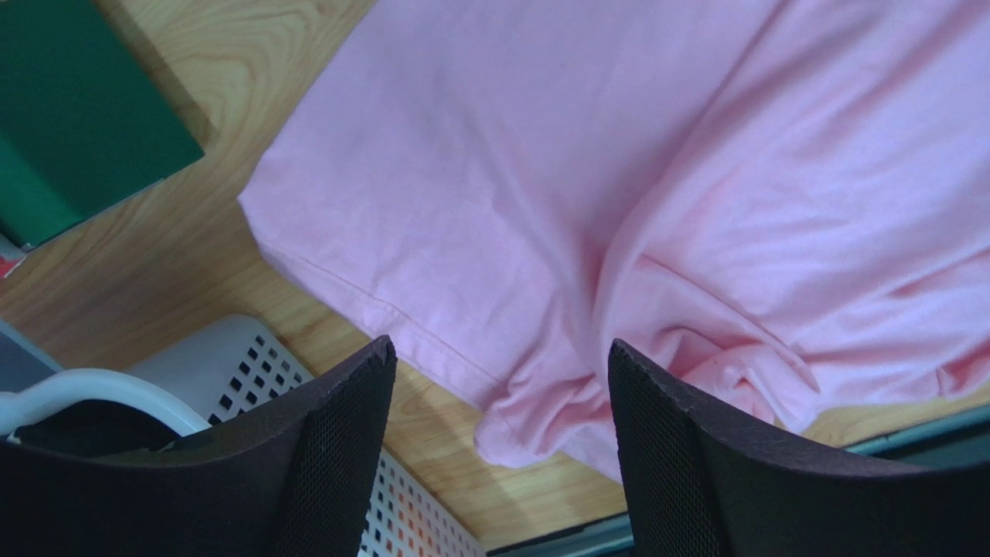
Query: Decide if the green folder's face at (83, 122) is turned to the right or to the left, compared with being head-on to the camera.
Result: Right.
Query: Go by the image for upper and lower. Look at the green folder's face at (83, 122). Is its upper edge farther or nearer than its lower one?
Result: Farther.
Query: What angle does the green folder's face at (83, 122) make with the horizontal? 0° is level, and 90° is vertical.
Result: 79 deg.
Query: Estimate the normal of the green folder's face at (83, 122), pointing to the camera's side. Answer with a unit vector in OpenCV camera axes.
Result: (0.87, -0.24, -0.42)
